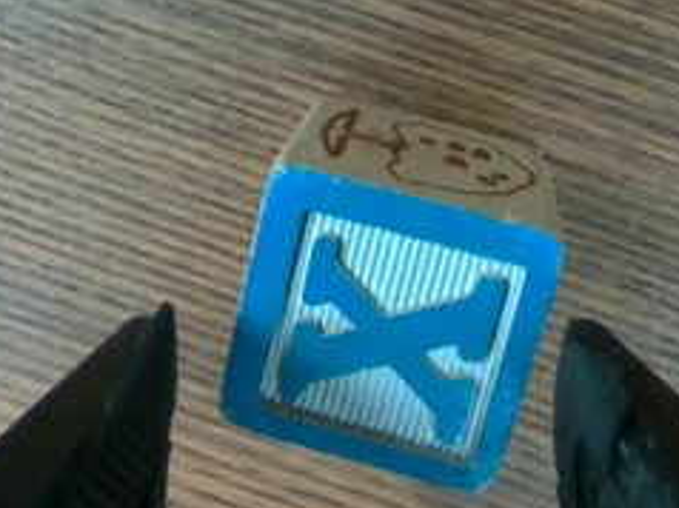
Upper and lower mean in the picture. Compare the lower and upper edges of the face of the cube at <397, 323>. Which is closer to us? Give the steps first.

Normal (right, down, forward): (-0.09, 0.35, -0.93)
Result: Upper

